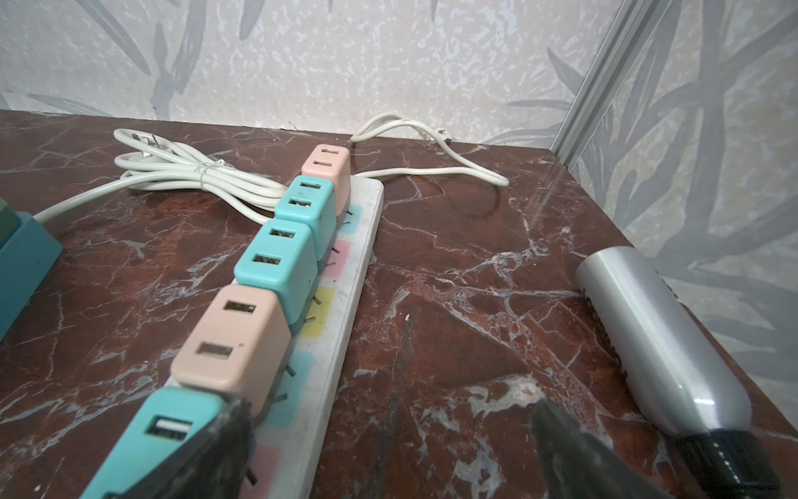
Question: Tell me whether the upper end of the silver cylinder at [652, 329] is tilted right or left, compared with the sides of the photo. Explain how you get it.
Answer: Ends: upper [603, 249]; lower [716, 434]
Result: Left.

